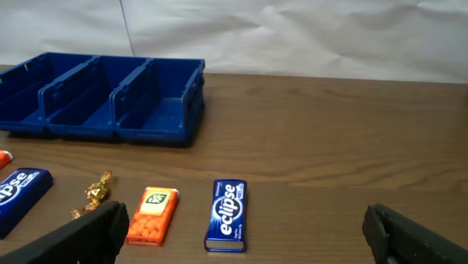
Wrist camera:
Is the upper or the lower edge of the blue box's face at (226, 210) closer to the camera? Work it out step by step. Normal (right, down, forward): (-0.01, -0.80, -0.61)
Result: Lower
